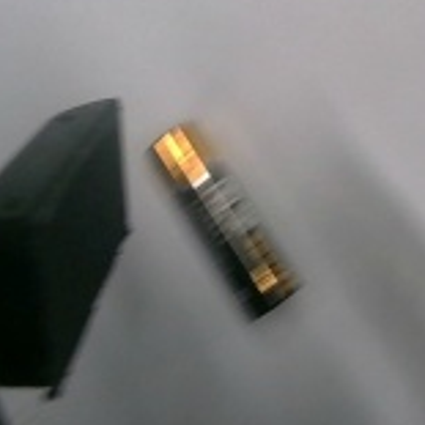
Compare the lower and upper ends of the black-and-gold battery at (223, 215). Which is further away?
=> The upper end.
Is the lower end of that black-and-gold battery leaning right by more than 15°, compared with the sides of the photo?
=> Yes.
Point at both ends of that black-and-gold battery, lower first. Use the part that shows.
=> (280, 303) and (168, 131)
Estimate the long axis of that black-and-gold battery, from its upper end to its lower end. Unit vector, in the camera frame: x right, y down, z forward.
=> (0.54, 0.82, -0.16)
